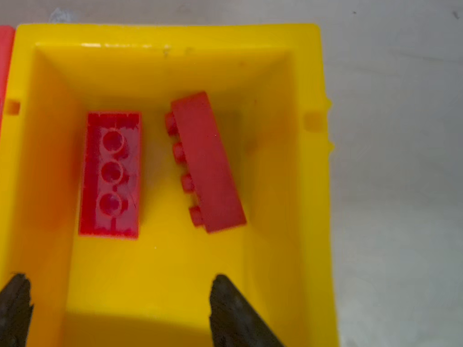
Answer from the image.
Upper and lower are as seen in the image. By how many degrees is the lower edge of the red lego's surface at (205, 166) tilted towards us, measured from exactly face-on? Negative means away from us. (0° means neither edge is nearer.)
6
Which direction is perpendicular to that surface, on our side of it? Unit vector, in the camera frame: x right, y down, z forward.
x=0.18, y=-0.08, z=-0.98
